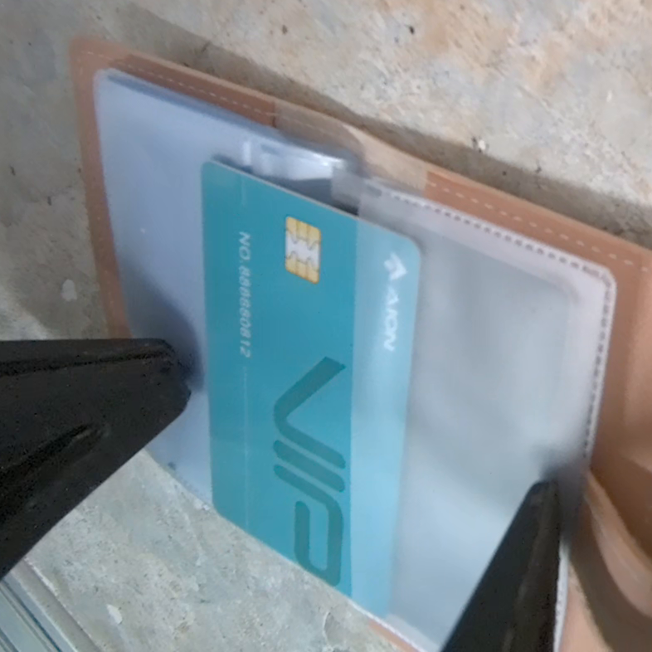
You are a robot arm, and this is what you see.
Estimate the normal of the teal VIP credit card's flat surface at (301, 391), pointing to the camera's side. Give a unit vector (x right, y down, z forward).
x=-0.74, y=0.37, z=-0.57
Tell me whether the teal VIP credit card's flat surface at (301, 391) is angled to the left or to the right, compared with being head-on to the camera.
Left.
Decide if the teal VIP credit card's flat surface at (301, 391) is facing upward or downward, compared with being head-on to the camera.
Down.
